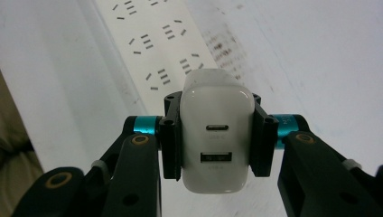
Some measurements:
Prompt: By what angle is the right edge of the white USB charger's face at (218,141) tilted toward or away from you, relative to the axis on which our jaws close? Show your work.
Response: Normal (right, down, forward): x=0.01, y=0.24, z=-0.97
Line between the fingertips: x=1.00, y=0.01, z=0.01
Result: 0°

